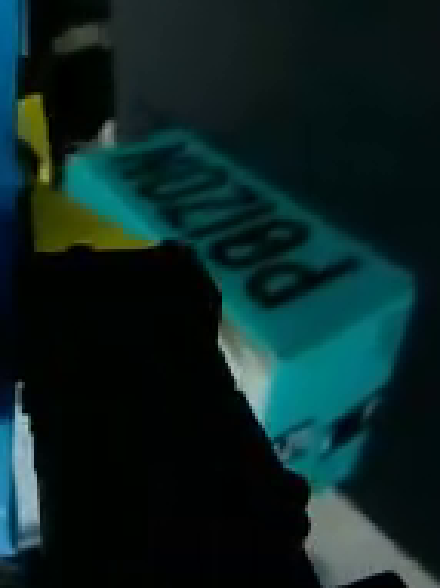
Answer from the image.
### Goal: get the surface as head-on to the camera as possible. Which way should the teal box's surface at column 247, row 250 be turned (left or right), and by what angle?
turn it left by 6 degrees

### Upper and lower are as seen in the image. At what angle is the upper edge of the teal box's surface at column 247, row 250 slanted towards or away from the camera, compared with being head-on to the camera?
away by 54 degrees

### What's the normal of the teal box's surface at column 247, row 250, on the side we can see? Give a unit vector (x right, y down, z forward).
[0.05, -0.77, -0.64]

